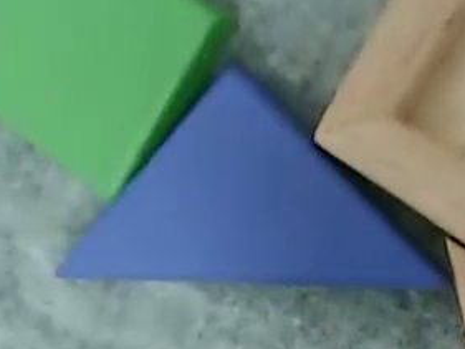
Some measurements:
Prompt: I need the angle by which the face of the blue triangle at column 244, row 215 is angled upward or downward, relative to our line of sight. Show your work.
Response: Normal (right, down, forward): [-0.42, 0.06, -0.91]
Result: Downward by 7 degrees

